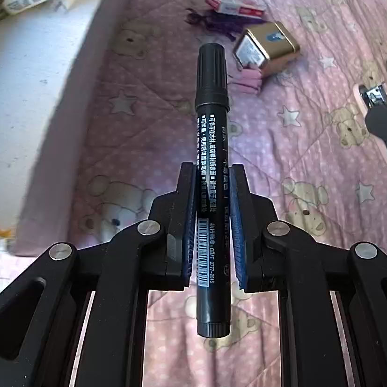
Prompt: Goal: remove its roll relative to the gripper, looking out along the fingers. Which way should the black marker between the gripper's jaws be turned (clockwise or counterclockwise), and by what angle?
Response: Turn it clockwise by 1°.

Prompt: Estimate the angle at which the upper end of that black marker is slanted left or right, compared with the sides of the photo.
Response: Left by 1°.

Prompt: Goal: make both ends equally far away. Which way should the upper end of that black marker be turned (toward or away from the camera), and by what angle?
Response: Turn it toward the camera by 7°.

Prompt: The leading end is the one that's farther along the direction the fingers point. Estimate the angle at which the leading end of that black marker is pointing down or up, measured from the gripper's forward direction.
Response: Up by 50°.

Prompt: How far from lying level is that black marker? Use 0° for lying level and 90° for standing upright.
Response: 7°.

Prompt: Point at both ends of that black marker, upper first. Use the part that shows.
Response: <211, 43> and <214, 337>

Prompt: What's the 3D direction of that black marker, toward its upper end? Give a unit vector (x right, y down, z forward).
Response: [0.01, -1.00, 0.09]

